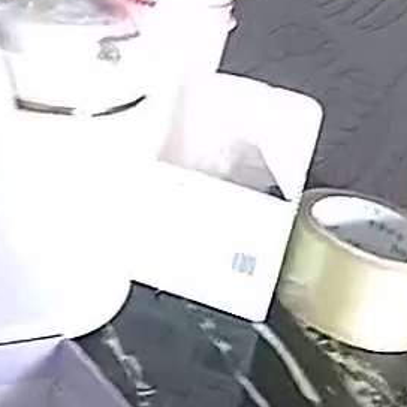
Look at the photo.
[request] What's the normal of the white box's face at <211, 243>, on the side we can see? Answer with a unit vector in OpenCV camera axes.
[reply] [-0.14, 0.34, -0.93]
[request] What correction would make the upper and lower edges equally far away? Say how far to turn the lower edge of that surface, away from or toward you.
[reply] turn it toward me by 22°
